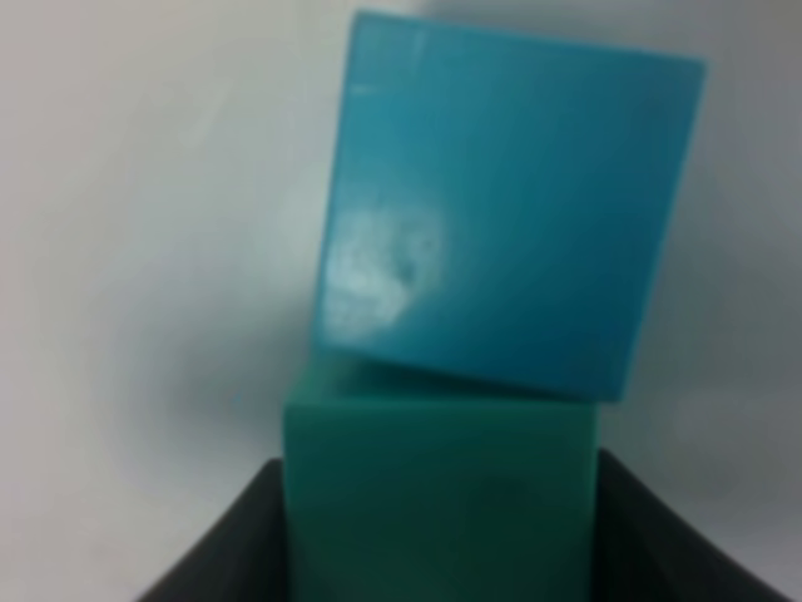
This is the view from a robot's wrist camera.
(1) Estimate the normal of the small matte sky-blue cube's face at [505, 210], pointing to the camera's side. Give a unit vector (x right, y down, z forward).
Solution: (-0.12, 0.23, -0.97)
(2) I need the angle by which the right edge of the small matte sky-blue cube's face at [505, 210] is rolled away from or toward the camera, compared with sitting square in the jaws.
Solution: toward by 8 degrees
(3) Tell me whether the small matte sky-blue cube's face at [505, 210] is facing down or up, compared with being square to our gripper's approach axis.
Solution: up
